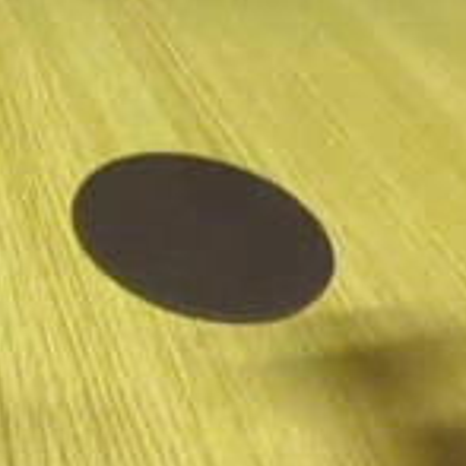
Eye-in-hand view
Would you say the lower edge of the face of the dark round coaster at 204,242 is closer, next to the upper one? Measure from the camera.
Yep.
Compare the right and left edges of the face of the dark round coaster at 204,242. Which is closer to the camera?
The left edge.
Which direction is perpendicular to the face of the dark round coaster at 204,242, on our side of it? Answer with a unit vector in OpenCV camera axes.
[0.30, -0.75, -0.60]
